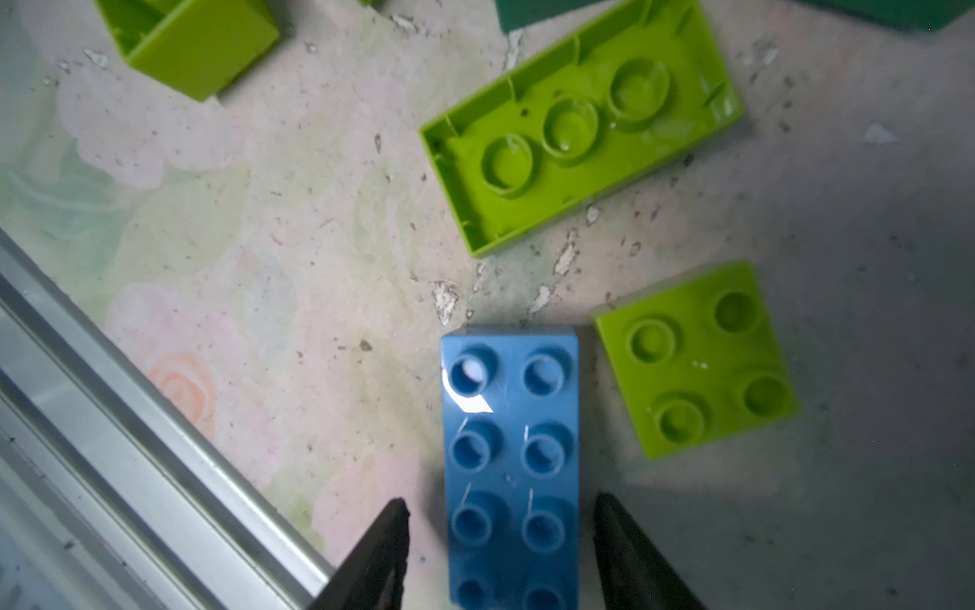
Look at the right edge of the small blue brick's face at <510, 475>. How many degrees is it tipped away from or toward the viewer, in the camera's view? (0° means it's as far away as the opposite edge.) 7 deg toward
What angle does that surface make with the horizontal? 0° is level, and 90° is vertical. 2 deg
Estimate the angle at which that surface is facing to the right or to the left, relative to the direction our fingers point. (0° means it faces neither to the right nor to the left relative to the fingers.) 9 deg left
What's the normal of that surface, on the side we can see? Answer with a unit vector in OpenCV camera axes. x=-0.17, y=0.06, z=-0.98
